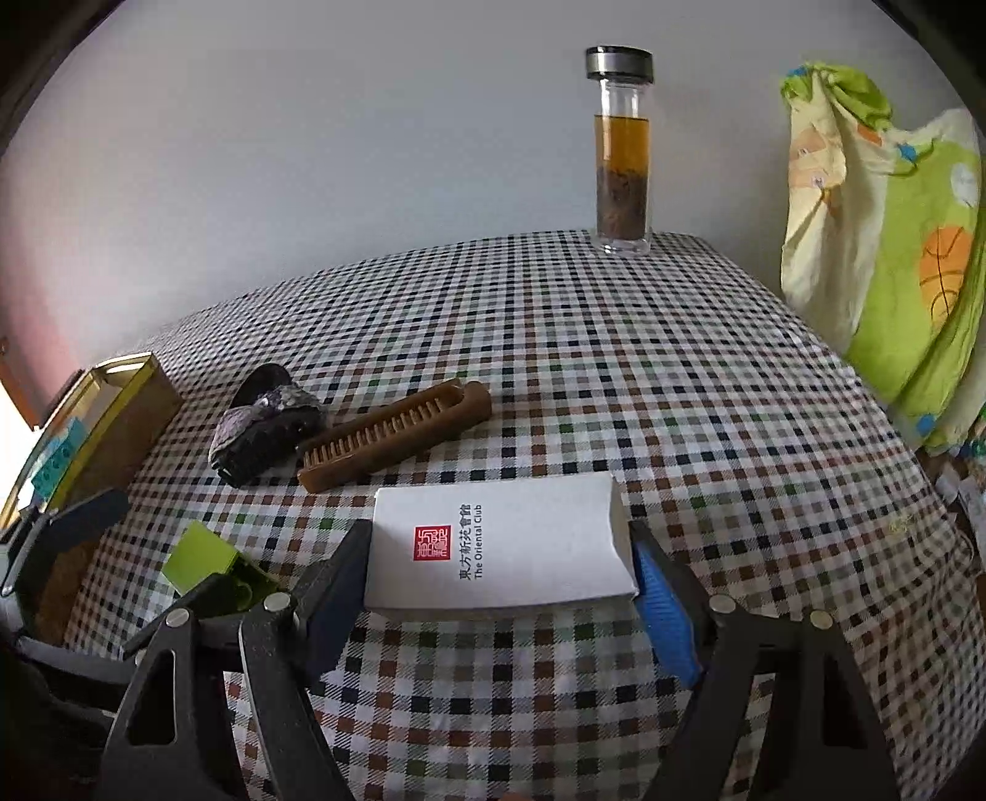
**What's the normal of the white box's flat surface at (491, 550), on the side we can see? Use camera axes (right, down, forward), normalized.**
[-0.11, -0.66, -0.74]

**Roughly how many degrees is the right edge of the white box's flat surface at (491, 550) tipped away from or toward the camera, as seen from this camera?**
7° toward

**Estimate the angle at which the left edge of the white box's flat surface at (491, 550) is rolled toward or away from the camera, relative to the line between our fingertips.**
6° away

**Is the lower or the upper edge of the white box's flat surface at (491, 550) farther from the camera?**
upper

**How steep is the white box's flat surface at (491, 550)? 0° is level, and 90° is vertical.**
6°

